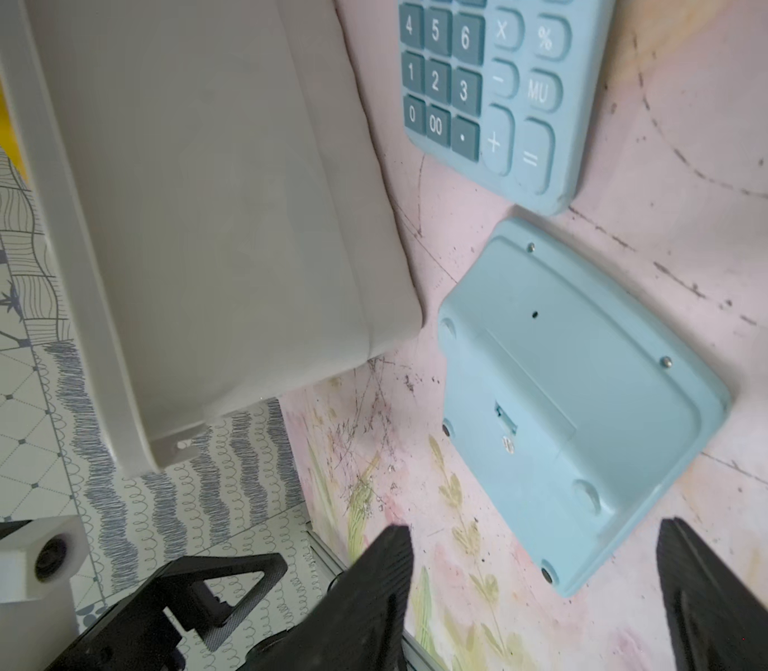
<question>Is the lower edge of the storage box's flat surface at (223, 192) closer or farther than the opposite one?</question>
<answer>closer</answer>
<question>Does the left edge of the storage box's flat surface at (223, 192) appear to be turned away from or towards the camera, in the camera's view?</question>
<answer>towards</answer>
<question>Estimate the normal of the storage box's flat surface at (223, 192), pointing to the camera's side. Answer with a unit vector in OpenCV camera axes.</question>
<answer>x=0.51, y=-0.23, z=-0.83</answer>
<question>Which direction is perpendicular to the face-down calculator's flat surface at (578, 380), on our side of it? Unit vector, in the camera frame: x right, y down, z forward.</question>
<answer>x=-0.73, y=-0.22, z=-0.65</answer>
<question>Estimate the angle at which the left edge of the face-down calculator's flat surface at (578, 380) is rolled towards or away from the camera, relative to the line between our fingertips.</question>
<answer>away by 26 degrees</answer>
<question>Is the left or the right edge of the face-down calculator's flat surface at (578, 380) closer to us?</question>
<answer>right</answer>
